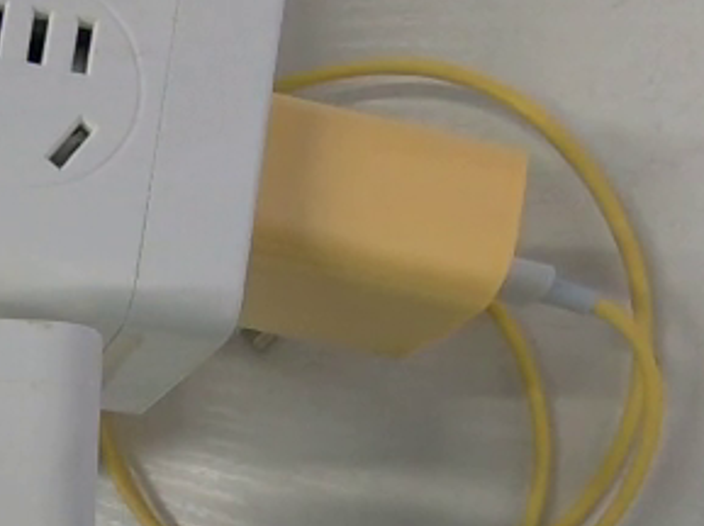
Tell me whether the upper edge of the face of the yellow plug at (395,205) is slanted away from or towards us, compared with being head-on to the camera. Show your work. Normal (right, down, forward): x=0.29, y=-0.25, z=-0.92
Result: away
